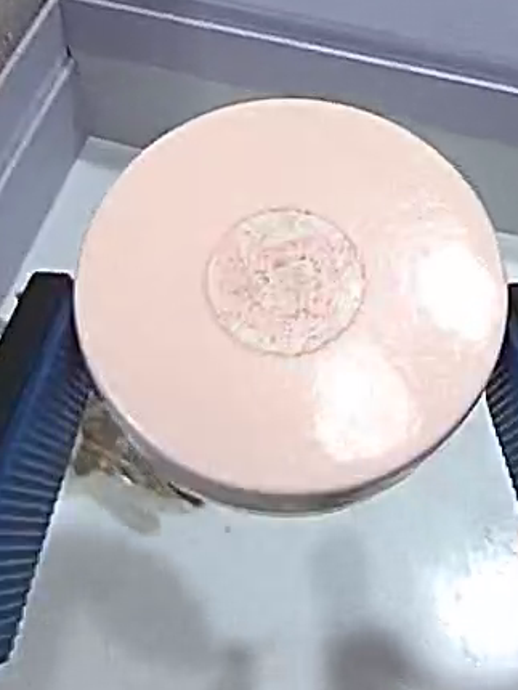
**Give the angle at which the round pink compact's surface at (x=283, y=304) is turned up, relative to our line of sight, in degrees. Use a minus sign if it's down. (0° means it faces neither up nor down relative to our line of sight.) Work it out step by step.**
Normal (right, down, forward): x=-0.01, y=-0.29, z=-0.96
Result: 19

